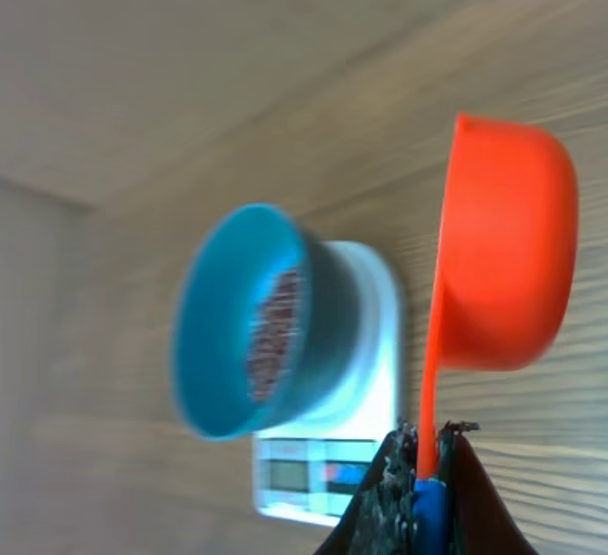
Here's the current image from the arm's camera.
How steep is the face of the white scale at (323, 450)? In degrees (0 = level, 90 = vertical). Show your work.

Normal (right, down, forward): x=-0.78, y=-0.13, z=-0.61
Up: x=-0.78, y=-0.23, z=-0.58
Result: 6 degrees.

